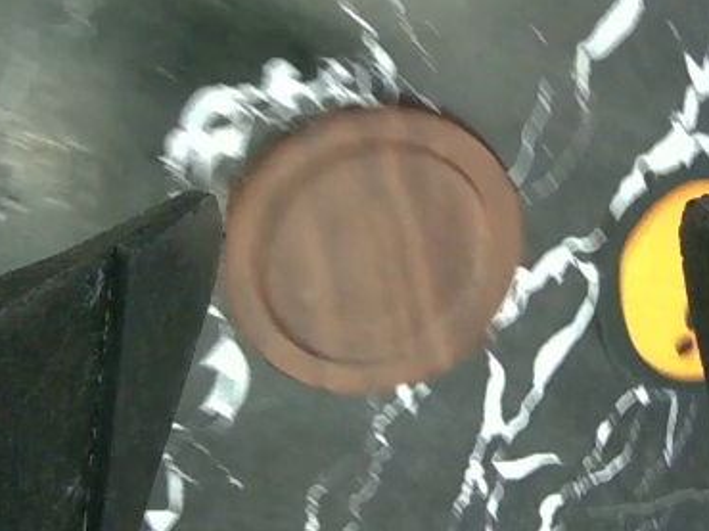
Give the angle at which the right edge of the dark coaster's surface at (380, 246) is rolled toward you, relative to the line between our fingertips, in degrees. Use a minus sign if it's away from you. -21
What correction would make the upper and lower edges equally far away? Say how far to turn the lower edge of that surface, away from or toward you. turn it toward me by 23 deg
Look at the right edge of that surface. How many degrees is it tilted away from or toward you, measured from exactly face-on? away from me by 16 deg
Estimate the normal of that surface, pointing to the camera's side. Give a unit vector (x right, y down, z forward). x=0.23, y=0.39, z=-0.89
